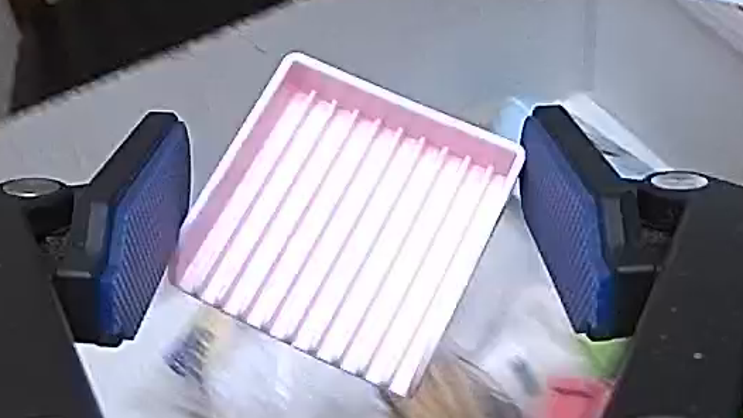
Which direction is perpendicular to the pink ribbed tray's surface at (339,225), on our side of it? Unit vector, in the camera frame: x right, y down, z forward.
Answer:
x=-0.01, y=-0.34, z=-0.94
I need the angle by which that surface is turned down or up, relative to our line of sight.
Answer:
19° up
